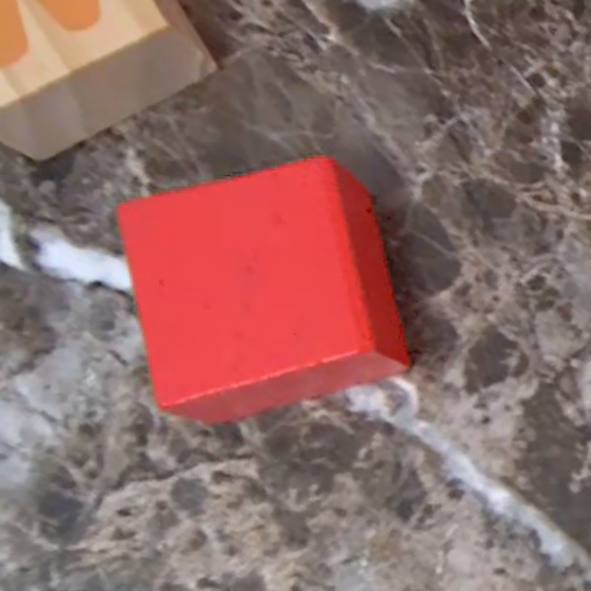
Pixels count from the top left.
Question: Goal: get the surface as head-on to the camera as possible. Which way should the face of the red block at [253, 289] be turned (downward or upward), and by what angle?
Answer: turn it 17° down

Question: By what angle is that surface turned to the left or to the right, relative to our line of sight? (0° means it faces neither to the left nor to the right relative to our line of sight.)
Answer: 28° left

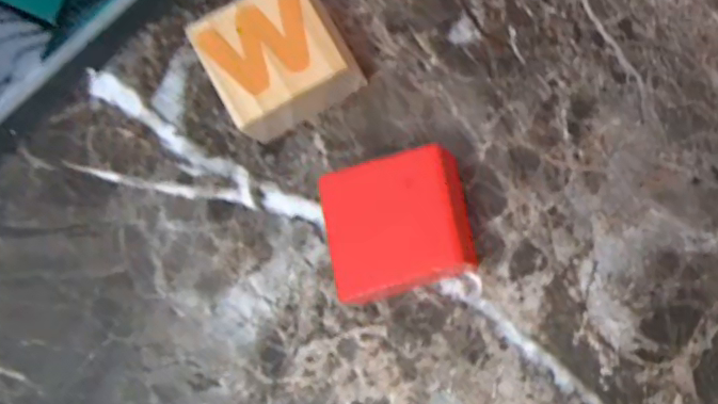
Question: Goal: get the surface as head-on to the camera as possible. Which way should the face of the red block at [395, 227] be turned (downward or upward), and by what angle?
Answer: turn it 11° down

